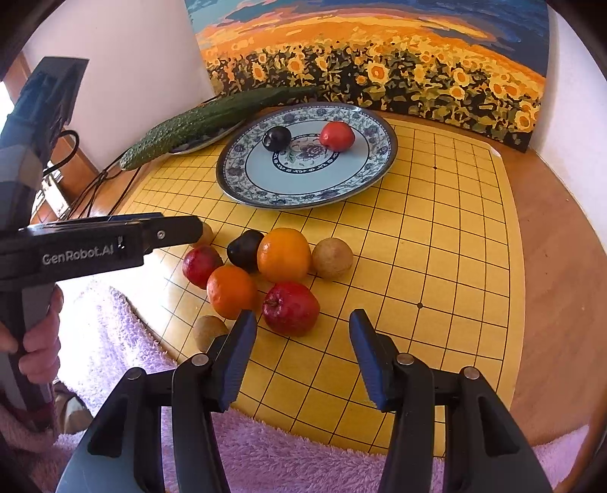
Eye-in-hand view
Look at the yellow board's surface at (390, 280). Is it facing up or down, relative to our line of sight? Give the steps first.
Normal (right, down, forward): (-0.19, -0.51, -0.84)
Result: up
